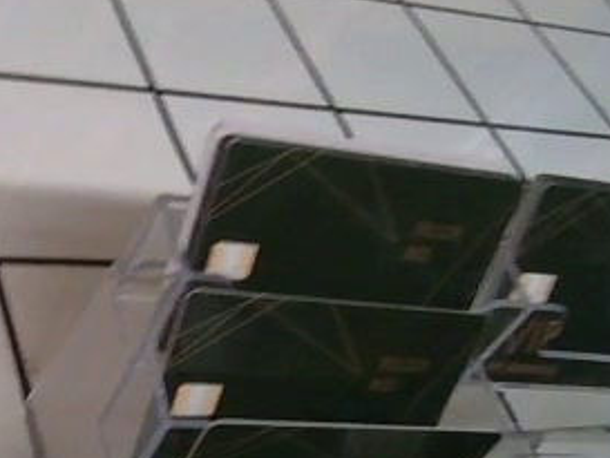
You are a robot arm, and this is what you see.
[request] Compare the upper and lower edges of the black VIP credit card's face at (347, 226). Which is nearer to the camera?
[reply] Upper.
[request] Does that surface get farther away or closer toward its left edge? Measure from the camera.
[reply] Closer.
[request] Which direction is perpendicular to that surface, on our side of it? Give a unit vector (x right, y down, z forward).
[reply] [0.54, 0.32, -0.78]
